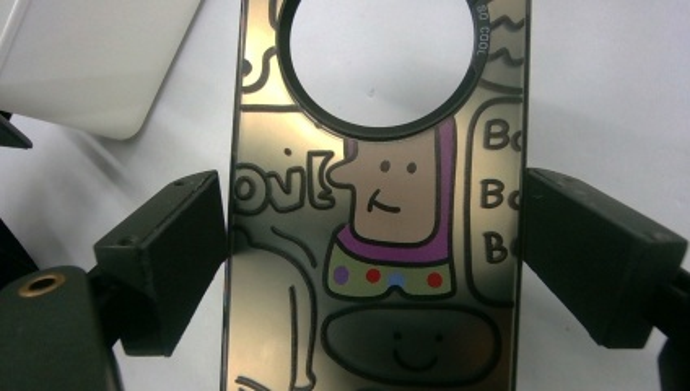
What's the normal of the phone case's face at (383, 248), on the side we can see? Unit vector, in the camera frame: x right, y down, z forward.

[-0.08, -0.05, -1.00]

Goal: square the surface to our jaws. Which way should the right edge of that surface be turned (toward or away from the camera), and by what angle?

Turn it away from the camera by 5°.

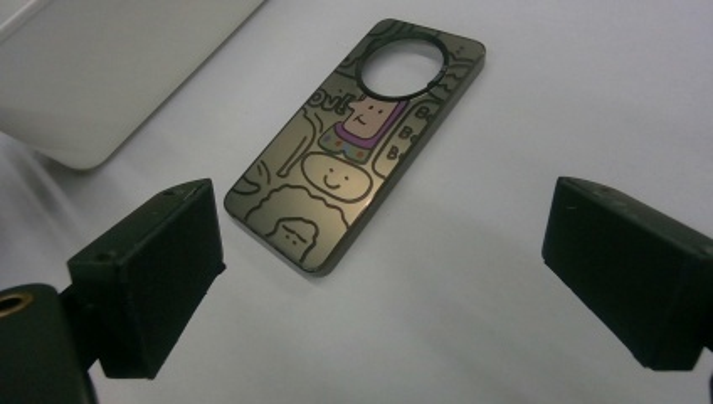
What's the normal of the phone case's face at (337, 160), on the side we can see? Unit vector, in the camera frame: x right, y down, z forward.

[-0.26, -0.46, -0.85]

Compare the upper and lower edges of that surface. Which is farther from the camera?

The upper edge.

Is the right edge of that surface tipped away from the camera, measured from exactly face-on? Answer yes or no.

No.

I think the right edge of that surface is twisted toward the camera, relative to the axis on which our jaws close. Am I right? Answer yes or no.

Yes.

